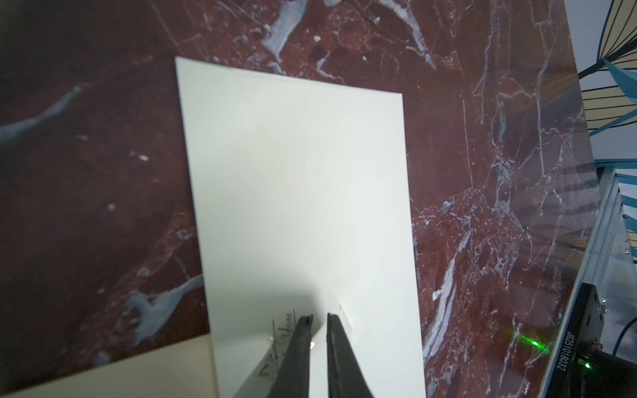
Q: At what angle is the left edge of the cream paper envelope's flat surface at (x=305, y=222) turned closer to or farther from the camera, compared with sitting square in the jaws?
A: closer by 28 degrees
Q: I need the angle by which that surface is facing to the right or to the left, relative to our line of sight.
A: right by 25 degrees
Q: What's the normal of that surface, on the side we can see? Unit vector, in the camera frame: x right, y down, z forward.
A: x=0.48, y=0.00, z=-0.88
